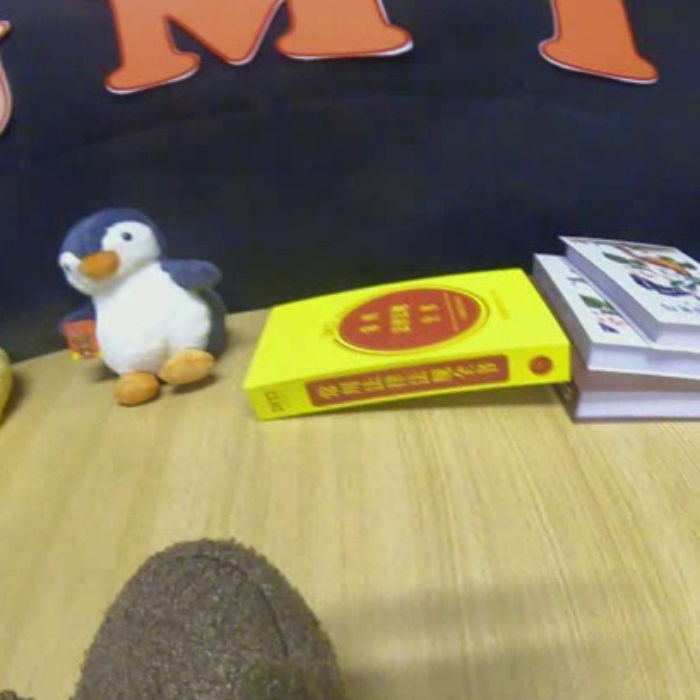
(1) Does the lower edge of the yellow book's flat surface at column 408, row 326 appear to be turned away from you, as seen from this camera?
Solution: no
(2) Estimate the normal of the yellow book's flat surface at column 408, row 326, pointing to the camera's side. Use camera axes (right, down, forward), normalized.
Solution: (-0.25, -0.85, -0.47)
